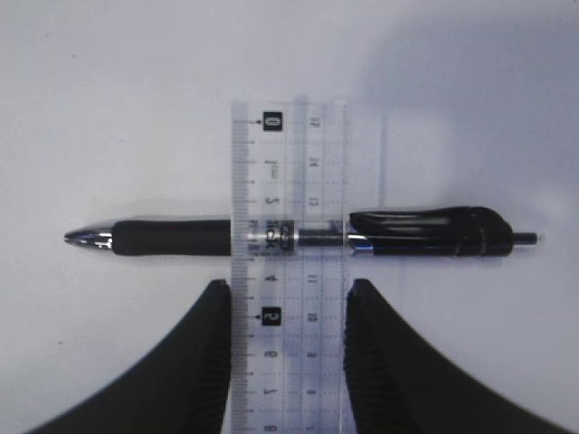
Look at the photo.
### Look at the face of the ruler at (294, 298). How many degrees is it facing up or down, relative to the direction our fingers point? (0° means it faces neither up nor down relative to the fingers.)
up by 21°

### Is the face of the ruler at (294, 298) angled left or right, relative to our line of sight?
right

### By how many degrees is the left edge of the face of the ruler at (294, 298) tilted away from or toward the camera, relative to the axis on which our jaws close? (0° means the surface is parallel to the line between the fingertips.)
toward the camera by 6°

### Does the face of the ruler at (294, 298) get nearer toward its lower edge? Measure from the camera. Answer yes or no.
no

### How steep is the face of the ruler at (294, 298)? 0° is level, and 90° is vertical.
8°

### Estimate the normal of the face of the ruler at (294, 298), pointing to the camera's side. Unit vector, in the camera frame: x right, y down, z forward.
(0.12, 0.10, -0.99)

